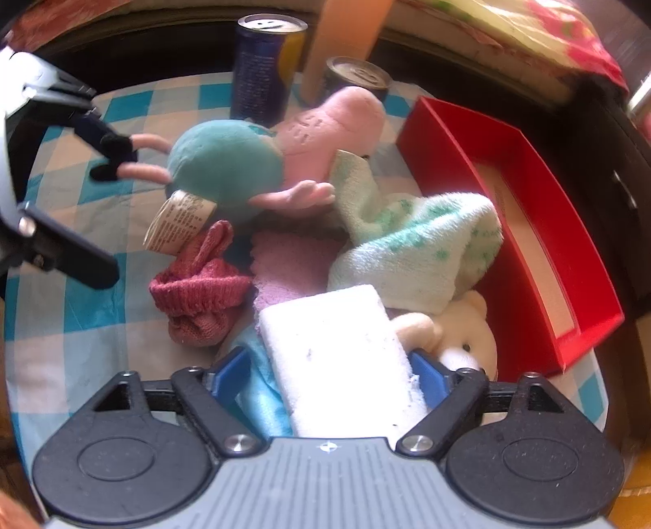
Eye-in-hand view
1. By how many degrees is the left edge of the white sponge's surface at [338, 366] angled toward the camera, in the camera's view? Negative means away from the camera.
4
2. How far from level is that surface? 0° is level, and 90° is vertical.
13°.
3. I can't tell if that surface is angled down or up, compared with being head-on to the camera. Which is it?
Up.
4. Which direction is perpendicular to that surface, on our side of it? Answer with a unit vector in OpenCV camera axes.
x=0.02, y=-0.51, z=-0.86
